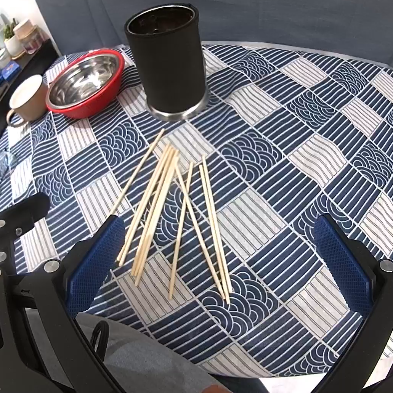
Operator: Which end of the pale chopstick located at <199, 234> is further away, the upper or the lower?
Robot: The upper end
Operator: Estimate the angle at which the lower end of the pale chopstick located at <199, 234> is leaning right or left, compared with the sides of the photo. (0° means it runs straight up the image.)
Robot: Right by 20°
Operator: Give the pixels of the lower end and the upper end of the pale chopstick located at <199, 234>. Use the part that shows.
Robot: <223, 299> and <176, 167>
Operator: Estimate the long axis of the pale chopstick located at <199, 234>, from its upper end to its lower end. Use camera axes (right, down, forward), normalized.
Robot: [0.31, 0.89, -0.35]
